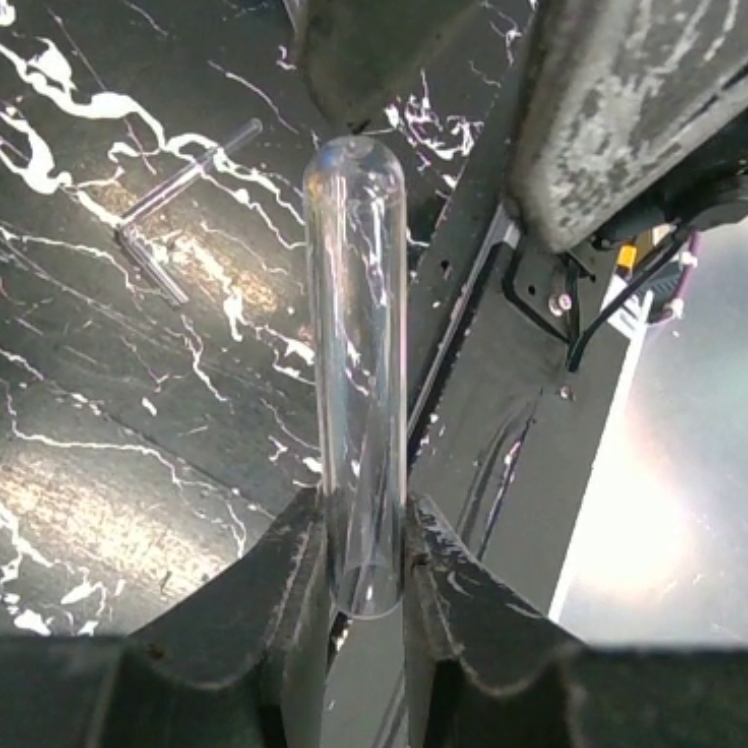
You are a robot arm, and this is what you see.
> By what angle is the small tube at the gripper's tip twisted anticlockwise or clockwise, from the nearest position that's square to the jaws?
1 deg anticlockwise
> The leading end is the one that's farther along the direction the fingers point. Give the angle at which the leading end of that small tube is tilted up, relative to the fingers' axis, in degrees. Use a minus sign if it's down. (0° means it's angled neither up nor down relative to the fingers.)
74
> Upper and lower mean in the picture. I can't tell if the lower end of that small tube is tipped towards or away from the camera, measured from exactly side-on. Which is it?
Away
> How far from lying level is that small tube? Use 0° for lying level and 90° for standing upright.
35 deg
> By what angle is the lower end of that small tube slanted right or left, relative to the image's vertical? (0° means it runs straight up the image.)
1 deg right
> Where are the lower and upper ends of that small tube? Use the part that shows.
366,617 and 355,136
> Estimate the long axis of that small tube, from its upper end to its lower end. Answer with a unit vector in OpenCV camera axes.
(0.01, 0.86, 0.52)
